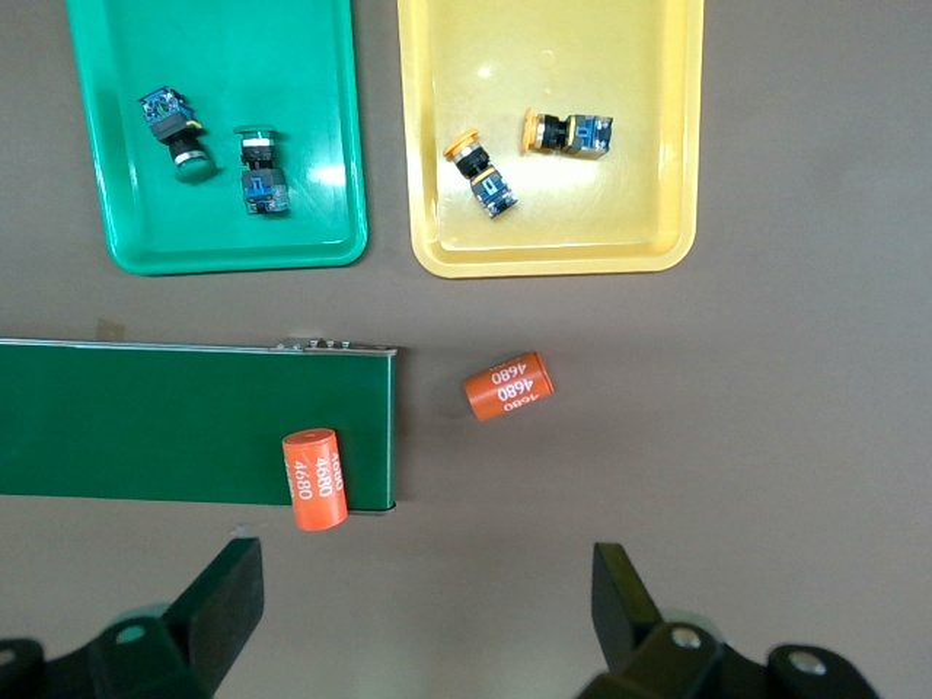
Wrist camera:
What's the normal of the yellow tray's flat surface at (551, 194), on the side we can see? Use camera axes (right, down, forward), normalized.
x=-0.03, y=0.20, z=-0.98
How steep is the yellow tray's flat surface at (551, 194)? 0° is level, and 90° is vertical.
1°
